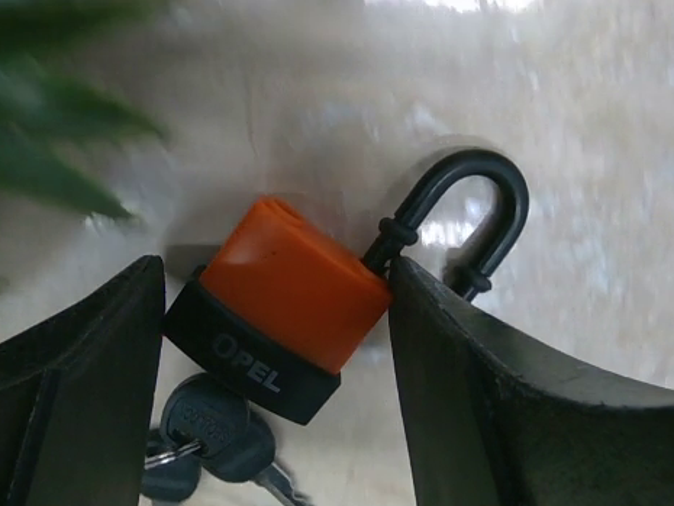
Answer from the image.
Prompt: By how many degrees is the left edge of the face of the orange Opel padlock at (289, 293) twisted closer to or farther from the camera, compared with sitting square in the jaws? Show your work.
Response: Normal (right, down, forward): (0.10, 0.17, -0.98)
Line between the fingertips: (1.00, 0.00, 0.09)
Result: 0°

